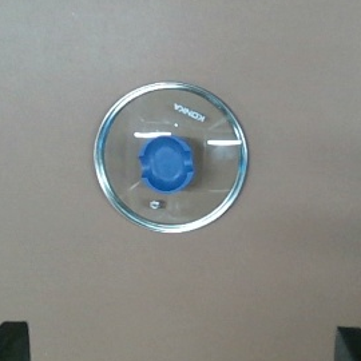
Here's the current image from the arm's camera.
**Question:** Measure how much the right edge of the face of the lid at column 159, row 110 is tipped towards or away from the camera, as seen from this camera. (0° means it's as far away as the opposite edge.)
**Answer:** towards the camera by 7 deg

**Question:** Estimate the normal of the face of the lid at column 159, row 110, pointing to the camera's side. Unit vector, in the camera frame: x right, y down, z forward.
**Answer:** (-0.09, 0.18, -0.98)

